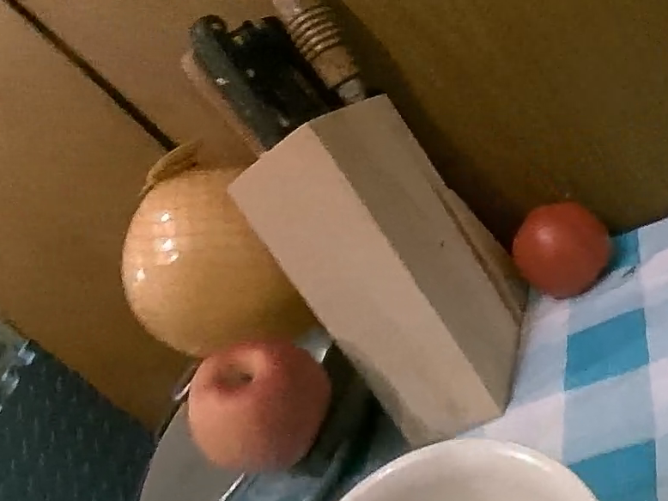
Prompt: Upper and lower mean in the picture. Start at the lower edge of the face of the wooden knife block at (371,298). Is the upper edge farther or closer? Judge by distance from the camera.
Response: closer

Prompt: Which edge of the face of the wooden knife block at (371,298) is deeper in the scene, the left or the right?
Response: the left edge

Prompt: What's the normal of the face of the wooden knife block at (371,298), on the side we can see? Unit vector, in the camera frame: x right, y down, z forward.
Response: [-0.41, 0.34, -0.84]

